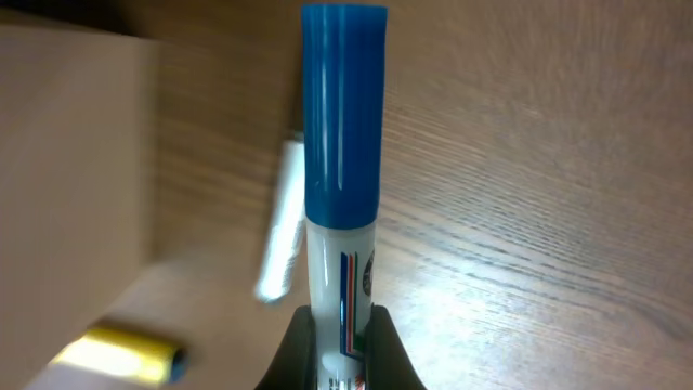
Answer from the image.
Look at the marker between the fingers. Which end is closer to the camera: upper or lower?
The upper end.
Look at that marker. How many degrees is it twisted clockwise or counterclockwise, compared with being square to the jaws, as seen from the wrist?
0 deg.
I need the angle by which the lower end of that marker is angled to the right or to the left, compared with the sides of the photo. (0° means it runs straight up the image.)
1 deg to the left.
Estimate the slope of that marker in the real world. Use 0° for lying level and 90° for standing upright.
1 deg.
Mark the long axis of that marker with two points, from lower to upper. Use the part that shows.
(340,389) and (344,4)
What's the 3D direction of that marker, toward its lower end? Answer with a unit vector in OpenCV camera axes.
(-0.01, 0.93, 0.36)
